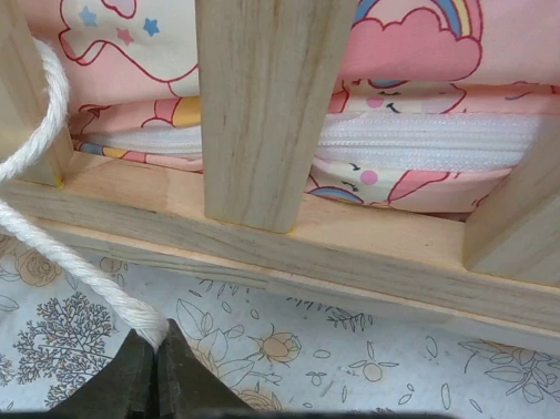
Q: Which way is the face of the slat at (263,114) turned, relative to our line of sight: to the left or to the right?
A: Left
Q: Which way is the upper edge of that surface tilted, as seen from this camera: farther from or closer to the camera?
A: Closer
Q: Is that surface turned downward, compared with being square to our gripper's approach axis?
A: Yep
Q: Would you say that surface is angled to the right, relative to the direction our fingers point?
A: Nope
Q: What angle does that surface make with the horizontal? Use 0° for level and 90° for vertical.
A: 90°
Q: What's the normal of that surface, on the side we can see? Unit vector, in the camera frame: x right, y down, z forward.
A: (-0.18, 0.83, -0.53)
